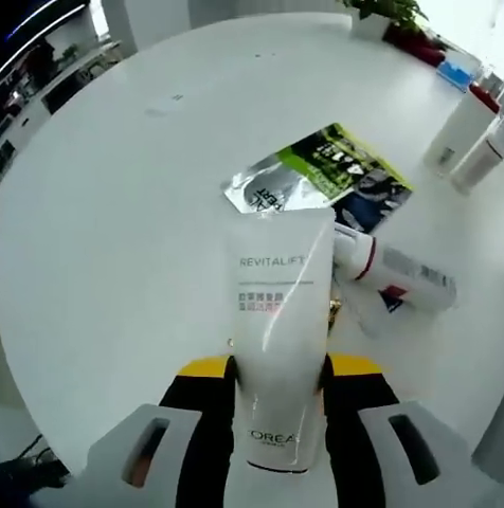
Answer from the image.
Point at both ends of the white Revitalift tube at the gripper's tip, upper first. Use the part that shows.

(283, 206) and (273, 471)

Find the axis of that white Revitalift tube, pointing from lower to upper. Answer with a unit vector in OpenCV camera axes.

[0.00, -0.99, -0.14]

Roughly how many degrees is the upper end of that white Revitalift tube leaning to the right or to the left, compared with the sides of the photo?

Right by 2°

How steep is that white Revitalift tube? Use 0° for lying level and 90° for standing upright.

28°

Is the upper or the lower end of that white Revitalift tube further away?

Lower

